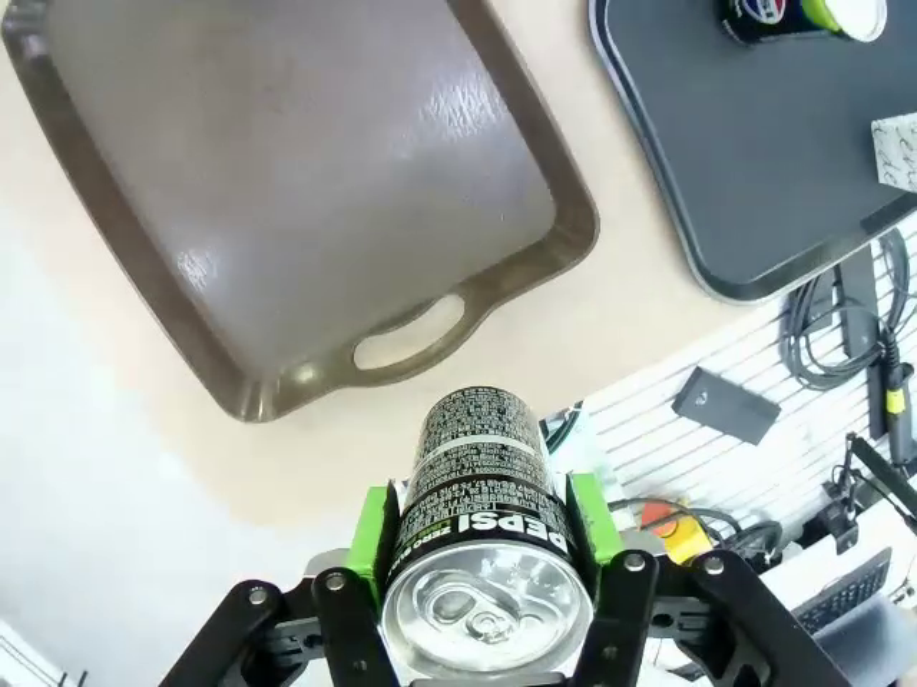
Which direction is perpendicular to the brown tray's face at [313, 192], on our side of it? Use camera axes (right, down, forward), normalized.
(0.04, 0.42, -0.90)
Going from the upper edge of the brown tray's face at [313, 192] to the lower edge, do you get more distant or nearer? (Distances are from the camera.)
More distant.
